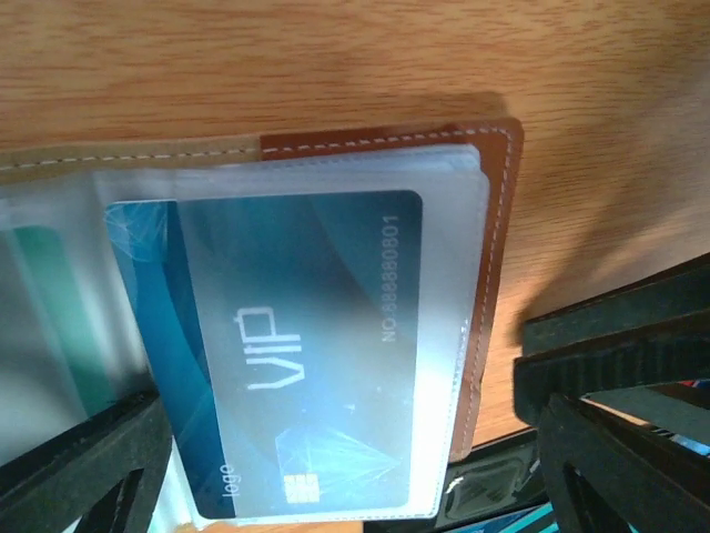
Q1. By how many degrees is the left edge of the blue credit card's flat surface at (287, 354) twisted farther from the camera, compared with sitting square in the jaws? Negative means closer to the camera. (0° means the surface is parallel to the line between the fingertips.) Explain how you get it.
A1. Normal (right, down, forward): x=0.16, y=0.41, z=-0.90
Line between the fingertips: x=1.00, y=0.01, z=-0.01
Result: -9

